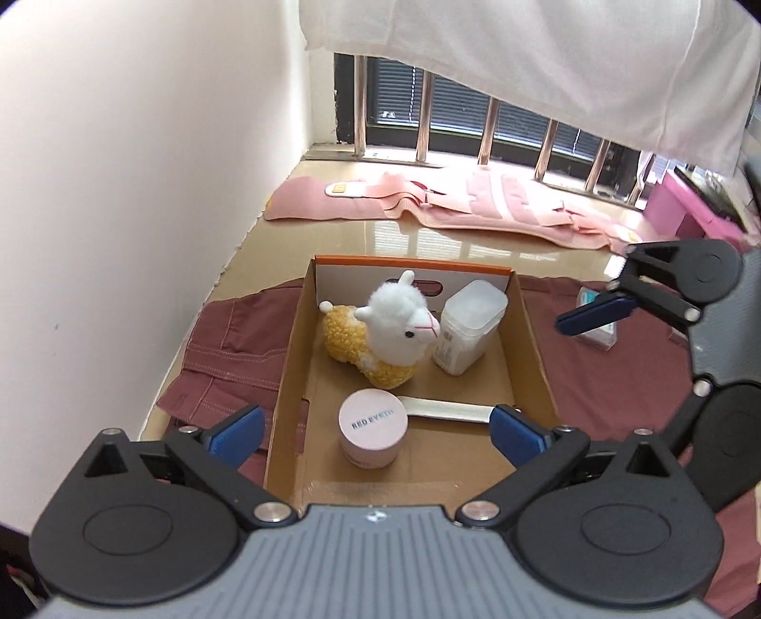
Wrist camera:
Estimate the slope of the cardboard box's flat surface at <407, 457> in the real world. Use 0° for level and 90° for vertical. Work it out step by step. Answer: Normal (right, down, forward): (0.06, -0.67, -0.74)
Up: (0.05, -0.66, -0.75)
Result: 1°
